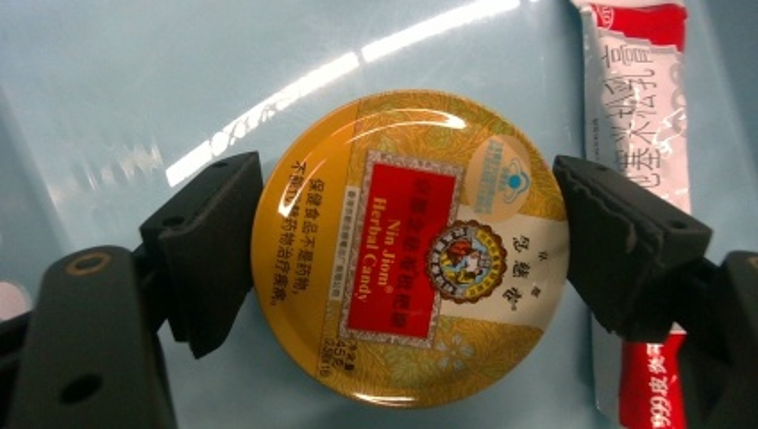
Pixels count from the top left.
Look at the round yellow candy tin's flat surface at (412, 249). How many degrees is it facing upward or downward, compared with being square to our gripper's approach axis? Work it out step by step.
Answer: Normal (right, down, forward): (0.09, 0.10, -0.99)
Fingers: (0.00, -0.30, 0.95)
Result: 12° up
